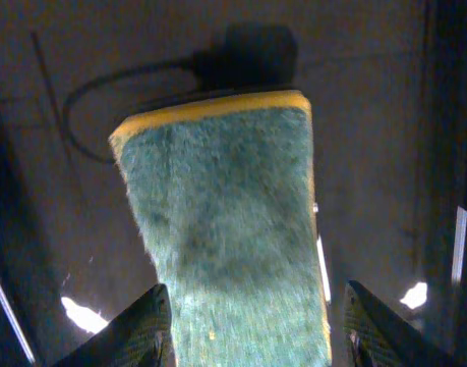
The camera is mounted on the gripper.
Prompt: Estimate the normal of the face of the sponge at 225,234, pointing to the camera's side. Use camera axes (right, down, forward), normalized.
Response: x=-0.01, y=0.31, z=-0.95

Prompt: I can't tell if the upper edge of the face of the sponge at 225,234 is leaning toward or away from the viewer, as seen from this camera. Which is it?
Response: toward the viewer

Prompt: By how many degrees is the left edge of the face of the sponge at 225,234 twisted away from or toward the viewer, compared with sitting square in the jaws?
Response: 4 degrees toward the viewer

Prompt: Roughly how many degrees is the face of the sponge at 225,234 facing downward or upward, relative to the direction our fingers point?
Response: 8 degrees upward

